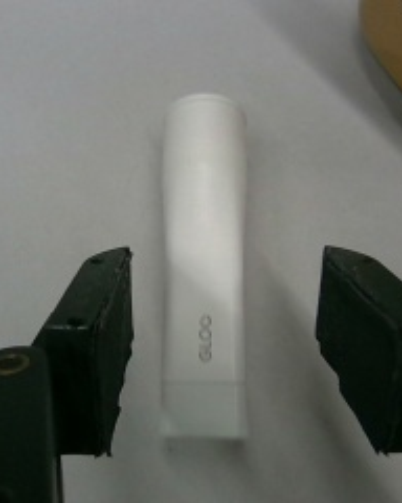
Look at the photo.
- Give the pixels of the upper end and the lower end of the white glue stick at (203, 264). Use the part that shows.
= (204, 95) and (202, 436)
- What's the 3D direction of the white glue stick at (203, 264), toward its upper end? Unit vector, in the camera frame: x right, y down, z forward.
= (0.01, -0.95, 0.30)
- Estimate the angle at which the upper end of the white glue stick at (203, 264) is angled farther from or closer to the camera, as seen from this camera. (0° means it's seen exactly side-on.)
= 18 degrees farther
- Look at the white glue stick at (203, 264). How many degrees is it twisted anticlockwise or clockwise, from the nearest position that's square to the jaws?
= 1 degree clockwise
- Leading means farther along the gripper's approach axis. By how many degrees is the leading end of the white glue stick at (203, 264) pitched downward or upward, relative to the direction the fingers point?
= 54 degrees up
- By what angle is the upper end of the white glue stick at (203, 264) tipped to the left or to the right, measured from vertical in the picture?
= 0 degrees
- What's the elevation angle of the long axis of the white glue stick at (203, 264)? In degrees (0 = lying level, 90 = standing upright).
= 4 degrees
